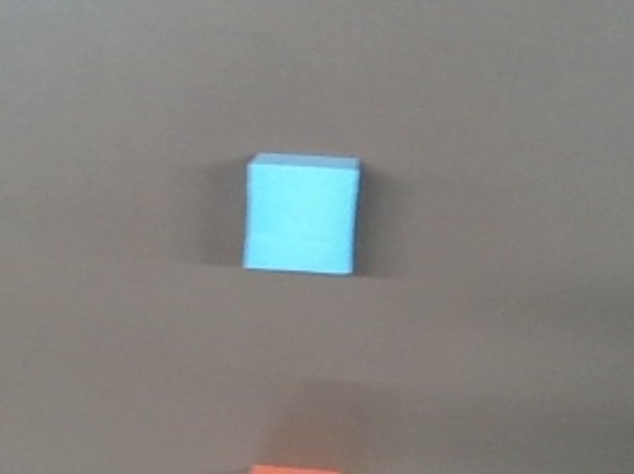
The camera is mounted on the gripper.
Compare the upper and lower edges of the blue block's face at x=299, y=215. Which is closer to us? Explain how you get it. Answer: Normal (right, down, forward): (-0.02, 0.17, -0.98)
Result: upper
